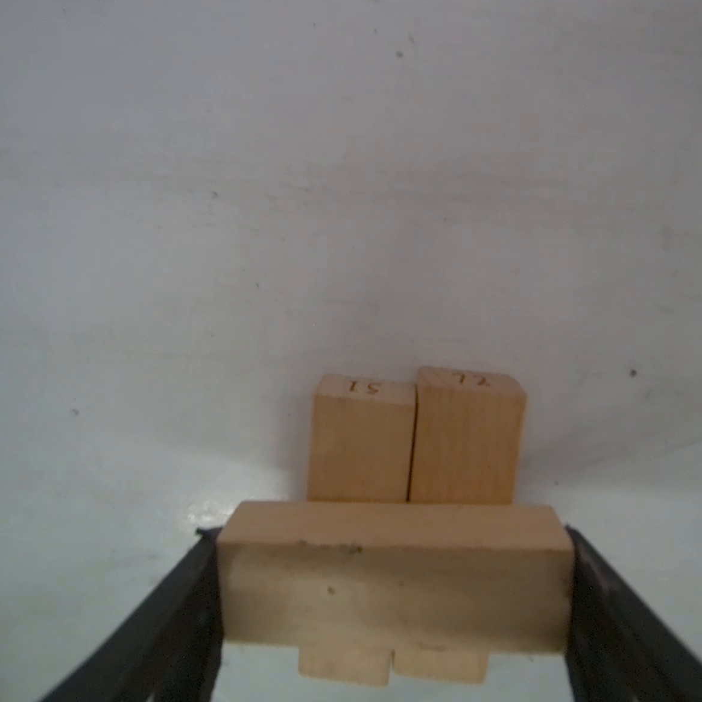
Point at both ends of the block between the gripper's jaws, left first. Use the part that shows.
(210, 575) and (578, 582)
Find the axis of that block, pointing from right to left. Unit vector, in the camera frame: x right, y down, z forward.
(-0.99, 0.01, 0.16)
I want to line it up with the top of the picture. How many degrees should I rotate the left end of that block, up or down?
Turn it 1 degree down
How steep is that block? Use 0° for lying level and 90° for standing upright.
0 degrees
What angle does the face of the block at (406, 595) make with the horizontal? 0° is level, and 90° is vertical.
1 degree
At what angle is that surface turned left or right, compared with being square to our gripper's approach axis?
4 degrees left
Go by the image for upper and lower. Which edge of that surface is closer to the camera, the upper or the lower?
Upper
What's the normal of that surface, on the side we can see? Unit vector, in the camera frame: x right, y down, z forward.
(-0.15, 0.24, -0.96)
